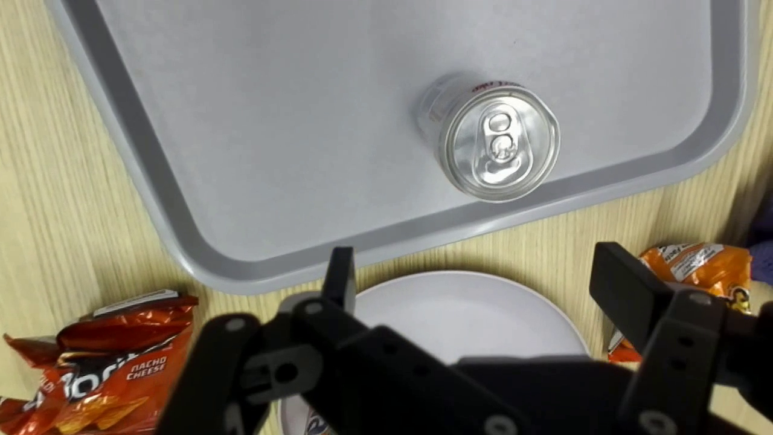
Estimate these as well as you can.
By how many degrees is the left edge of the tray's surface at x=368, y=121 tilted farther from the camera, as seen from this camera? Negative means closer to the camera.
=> 0
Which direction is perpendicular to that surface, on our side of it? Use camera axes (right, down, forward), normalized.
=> x=0.05, y=0.34, z=-0.94
